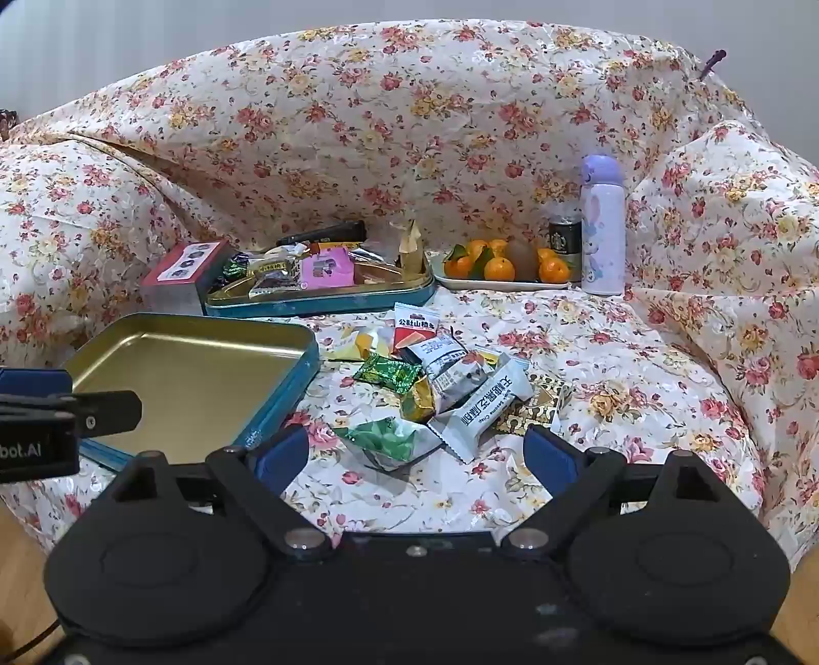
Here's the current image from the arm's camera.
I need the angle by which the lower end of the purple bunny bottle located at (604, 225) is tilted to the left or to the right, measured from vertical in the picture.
0 degrees.
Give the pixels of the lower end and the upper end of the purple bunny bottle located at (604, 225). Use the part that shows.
(602, 295) and (601, 155)
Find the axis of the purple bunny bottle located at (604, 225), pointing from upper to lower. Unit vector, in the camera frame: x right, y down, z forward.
x=0.03, y=0.97, z=0.24
